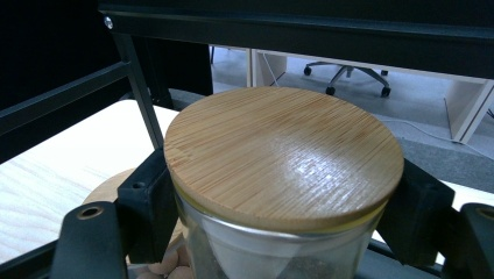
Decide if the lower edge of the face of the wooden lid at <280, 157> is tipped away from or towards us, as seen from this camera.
Towards.
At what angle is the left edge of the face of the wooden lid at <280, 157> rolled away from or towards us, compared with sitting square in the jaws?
1 degree towards.
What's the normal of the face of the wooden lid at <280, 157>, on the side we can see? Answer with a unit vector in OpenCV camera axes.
x=0.03, y=-0.80, z=-0.60
